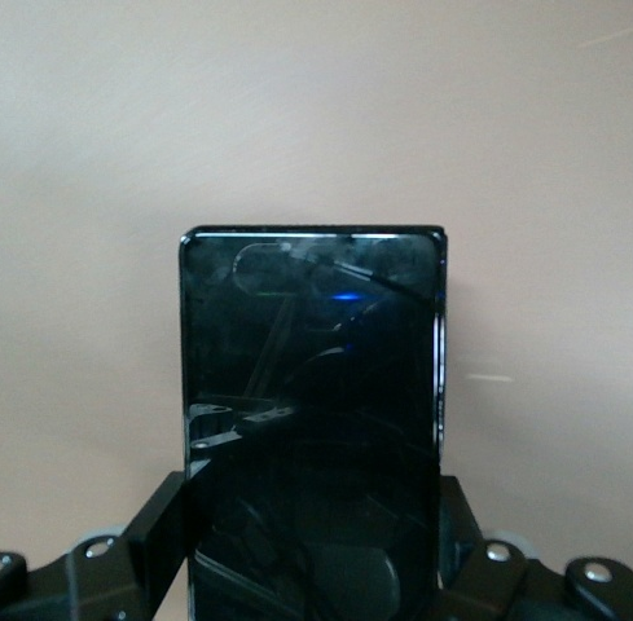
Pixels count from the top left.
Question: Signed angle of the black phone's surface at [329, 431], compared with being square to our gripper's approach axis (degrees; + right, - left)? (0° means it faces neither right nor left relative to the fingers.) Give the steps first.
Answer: Normal (right, down, forward): [-0.14, 0.05, -0.99]
Fingers: [0.06, -0.11, 0.99]
Result: -5

